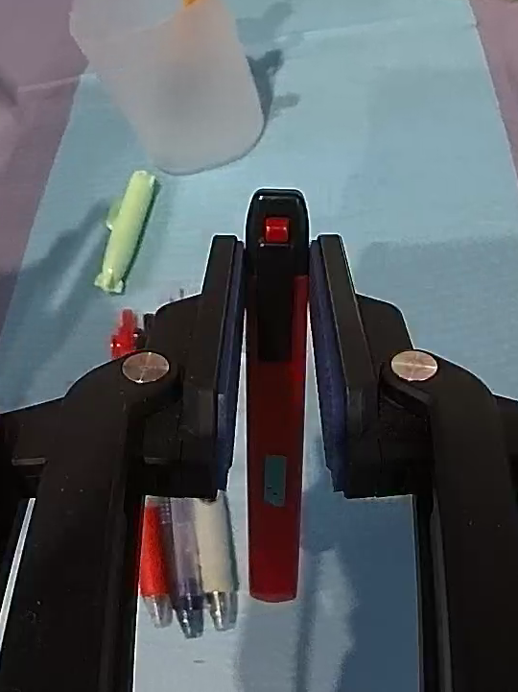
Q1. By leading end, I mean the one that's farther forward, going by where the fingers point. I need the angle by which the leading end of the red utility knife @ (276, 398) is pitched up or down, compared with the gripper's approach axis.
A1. 72 deg up

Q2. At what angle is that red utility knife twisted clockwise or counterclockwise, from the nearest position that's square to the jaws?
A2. 0 deg

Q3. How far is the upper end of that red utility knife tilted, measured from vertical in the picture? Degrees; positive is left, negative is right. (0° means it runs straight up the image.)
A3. -1

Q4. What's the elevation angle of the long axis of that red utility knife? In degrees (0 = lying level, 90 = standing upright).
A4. 40 deg

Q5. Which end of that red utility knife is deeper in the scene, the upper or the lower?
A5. Lower

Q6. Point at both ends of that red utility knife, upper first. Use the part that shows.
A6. (278, 189) and (274, 602)

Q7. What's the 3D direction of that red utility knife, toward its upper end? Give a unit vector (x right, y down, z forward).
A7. x=0.00, y=-0.94, z=-0.35

